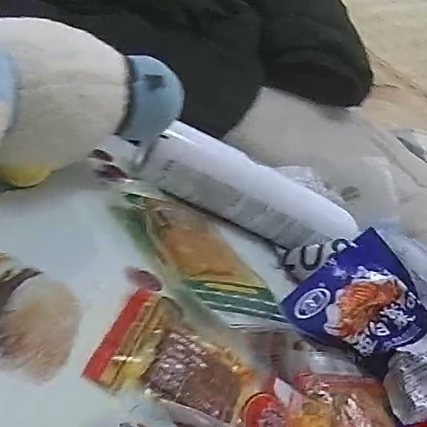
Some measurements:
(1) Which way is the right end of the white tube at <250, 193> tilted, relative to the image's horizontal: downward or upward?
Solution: Down.
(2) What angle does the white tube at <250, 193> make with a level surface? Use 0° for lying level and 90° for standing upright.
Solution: 3 degrees.
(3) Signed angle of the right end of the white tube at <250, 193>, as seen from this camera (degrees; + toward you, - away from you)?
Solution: -22
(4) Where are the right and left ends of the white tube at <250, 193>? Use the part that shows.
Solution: <351, 246> and <146, 145>
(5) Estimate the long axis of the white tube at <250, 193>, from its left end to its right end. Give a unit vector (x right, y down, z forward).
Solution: (0.86, 0.39, 0.33)
